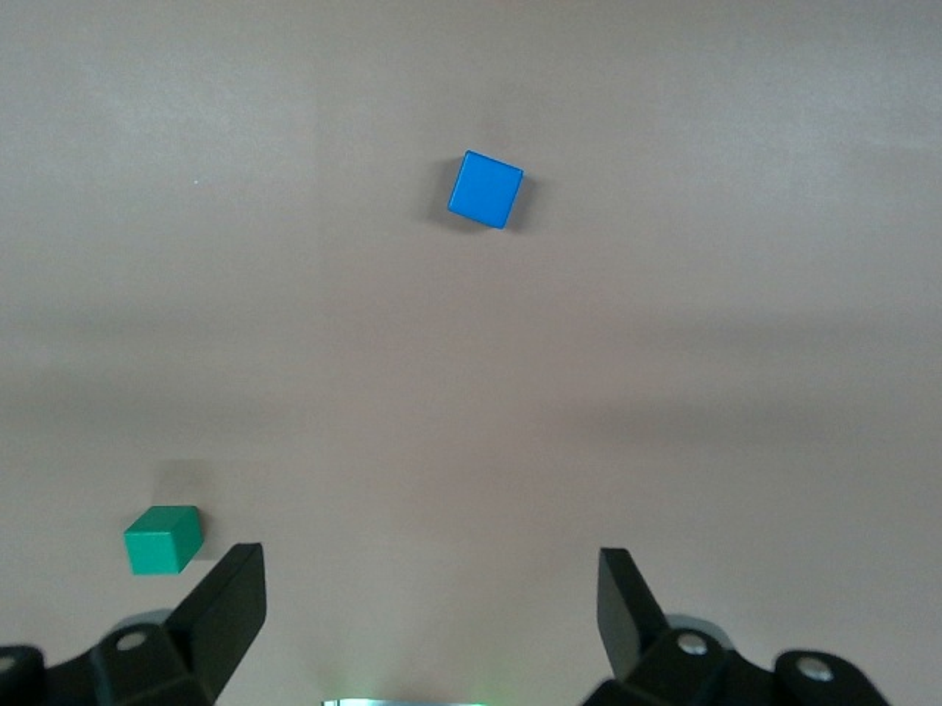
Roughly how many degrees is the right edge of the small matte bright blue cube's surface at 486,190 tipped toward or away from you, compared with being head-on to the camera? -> away by 3 degrees
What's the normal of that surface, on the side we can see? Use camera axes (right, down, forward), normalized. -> (0.03, 0.25, -0.97)
